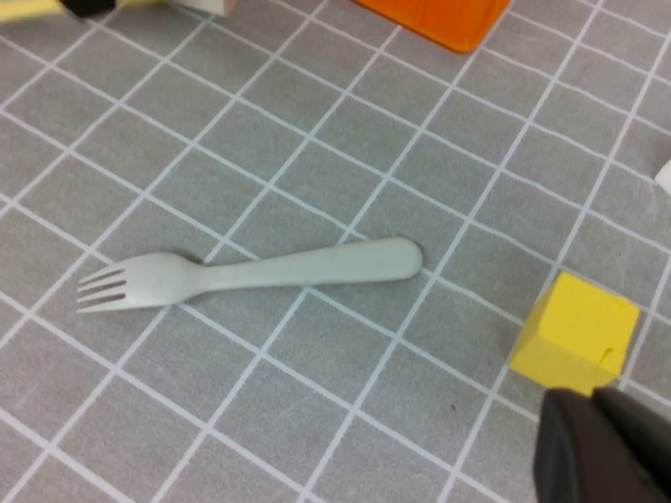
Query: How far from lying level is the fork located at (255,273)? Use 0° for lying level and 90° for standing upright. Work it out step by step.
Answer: Ends: right (422,258); left (75,290)
Axis, left to right (right, down, forward): x=0.98, y=-0.09, z=0.20
Up: x=0.08, y=-0.49, z=-0.87
Result: 3°
